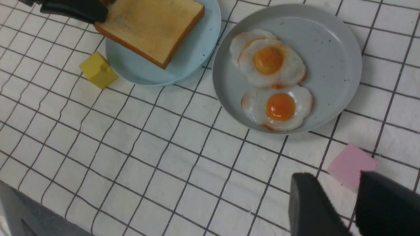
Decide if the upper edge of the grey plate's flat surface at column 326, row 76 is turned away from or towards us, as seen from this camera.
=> Away from us
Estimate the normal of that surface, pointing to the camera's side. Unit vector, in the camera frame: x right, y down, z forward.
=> [-0.21, -0.35, -0.91]
